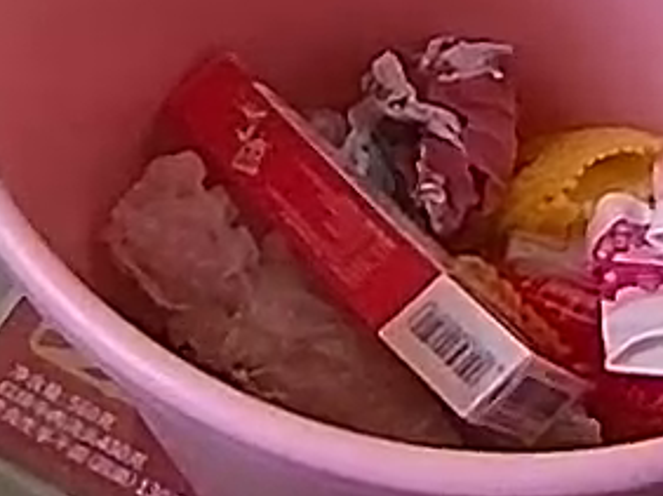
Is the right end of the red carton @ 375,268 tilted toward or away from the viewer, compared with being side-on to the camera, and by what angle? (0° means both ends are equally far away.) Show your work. Ends: right 573,453; left 187,72
Axis, left to right (right, down, forward): [0.58, 0.64, -0.50]
Result: 30 degrees toward.
